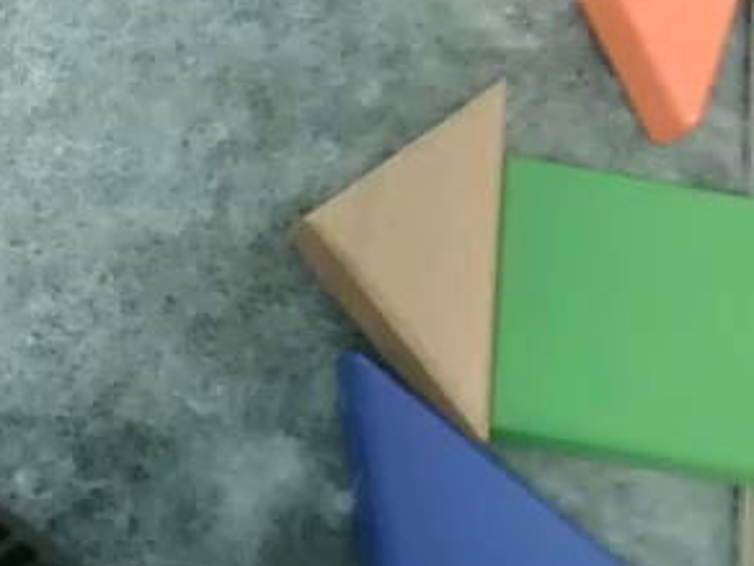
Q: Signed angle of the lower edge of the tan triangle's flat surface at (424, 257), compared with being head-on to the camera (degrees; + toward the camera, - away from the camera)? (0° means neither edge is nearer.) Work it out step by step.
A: Normal (right, down, forward): [0.34, -0.27, -0.90]
Result: 18
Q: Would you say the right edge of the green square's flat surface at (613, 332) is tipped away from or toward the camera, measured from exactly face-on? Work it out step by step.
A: Normal (right, down, forward): [0.34, -0.25, -0.91]
Result: away
